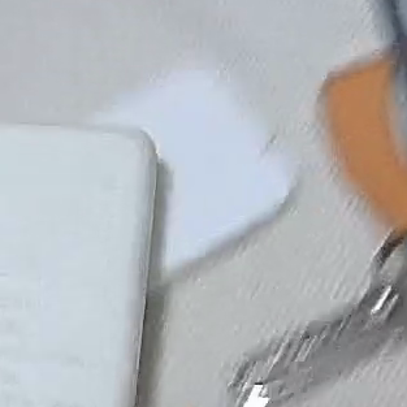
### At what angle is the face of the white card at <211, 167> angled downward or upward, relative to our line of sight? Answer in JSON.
{"direction": "up", "degrees": 31}

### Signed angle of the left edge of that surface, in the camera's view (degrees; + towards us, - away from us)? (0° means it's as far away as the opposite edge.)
-10

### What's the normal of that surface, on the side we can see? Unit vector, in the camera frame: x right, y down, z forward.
x=-0.15, y=-0.47, z=-0.87

